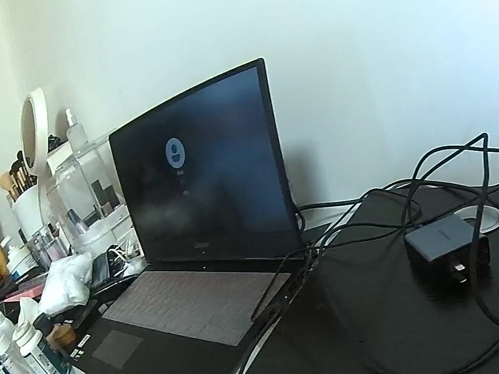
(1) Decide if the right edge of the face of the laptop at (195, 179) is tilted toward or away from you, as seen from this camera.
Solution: toward
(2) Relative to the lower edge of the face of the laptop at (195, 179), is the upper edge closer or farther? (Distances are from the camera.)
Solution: closer
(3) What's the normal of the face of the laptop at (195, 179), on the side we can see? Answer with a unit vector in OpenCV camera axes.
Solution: [-0.64, 0.29, -0.71]
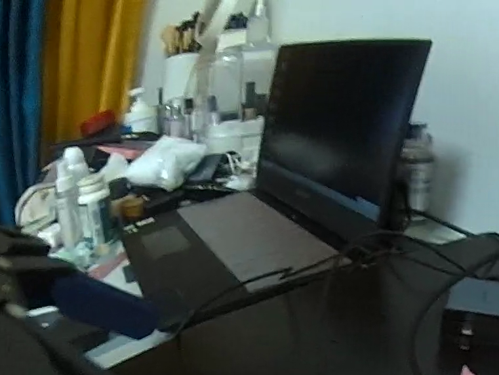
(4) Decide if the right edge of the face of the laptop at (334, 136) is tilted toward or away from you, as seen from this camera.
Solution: toward
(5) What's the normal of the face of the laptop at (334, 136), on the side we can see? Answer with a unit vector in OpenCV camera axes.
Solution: [-0.93, 0.00, -0.36]
